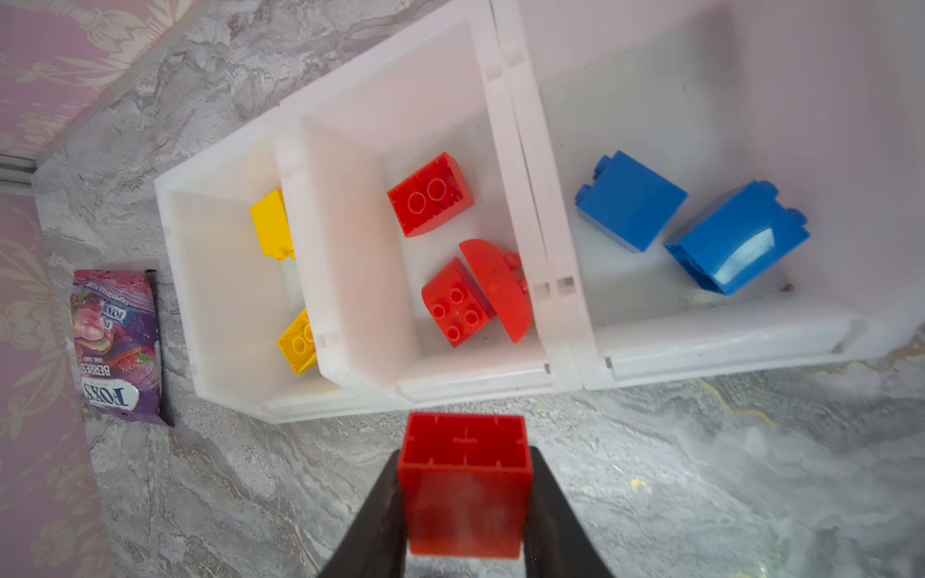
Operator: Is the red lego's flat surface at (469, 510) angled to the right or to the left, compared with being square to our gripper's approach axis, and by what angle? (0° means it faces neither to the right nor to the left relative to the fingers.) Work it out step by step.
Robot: Normal (right, down, forward): x=-0.04, y=0.41, z=-0.91
Fingers: x=0.00, y=-0.47, z=0.88
Result: 2° left
